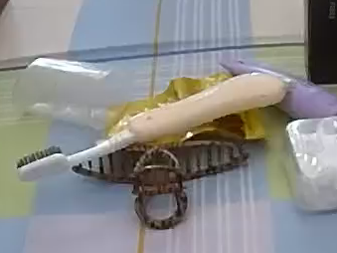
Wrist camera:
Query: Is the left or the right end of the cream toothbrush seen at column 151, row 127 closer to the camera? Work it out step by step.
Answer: Ends: left column 19, row 179; right column 283, row 78
Axis, right to left (right, down, forward): (-0.90, 0.34, -0.26)
Result: left
